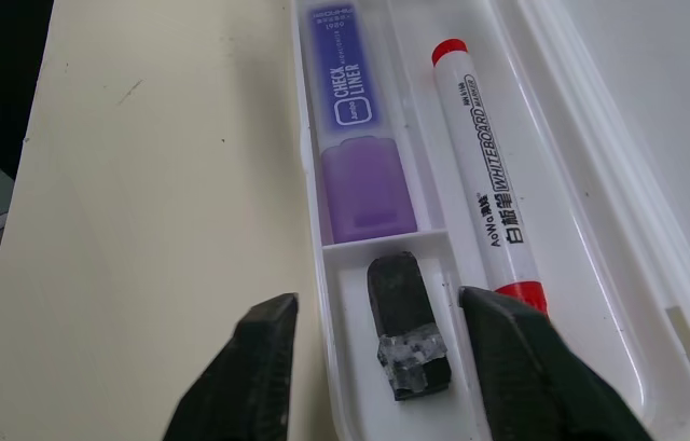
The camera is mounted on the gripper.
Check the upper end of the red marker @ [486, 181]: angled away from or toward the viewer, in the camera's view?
away
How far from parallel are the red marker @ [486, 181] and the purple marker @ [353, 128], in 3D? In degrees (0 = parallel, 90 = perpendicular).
2 deg
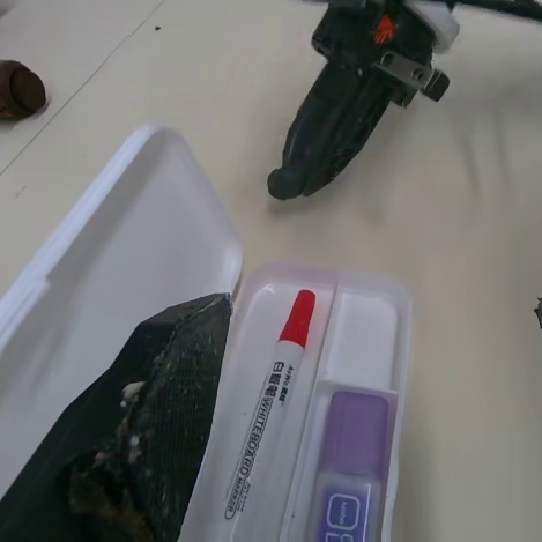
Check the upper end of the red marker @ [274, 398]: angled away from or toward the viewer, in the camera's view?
away
